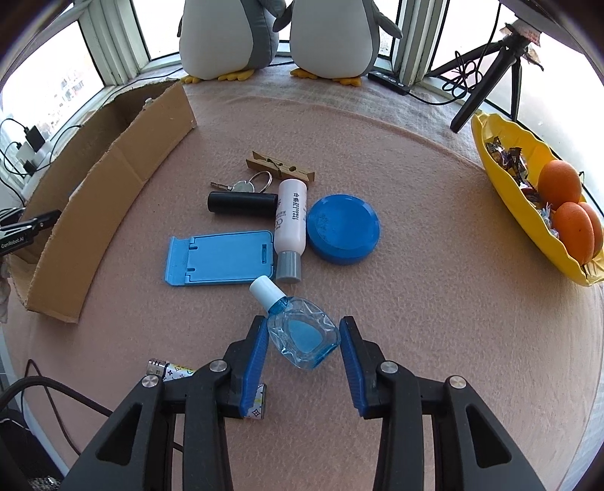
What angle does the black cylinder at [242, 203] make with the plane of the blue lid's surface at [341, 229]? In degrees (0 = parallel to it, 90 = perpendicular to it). 1 degree
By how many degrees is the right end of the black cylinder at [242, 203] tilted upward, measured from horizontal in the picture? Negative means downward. -5
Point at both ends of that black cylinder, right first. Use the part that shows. [276, 207] and [207, 201]
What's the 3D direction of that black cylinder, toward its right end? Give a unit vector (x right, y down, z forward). x=0.99, y=0.13, z=-0.05
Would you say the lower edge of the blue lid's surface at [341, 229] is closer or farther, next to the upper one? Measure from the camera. Closer
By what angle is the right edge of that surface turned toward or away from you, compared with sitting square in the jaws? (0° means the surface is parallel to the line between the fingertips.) 0 degrees
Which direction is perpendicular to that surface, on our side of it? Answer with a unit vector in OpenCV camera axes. x=0.00, y=-0.41, z=-0.91
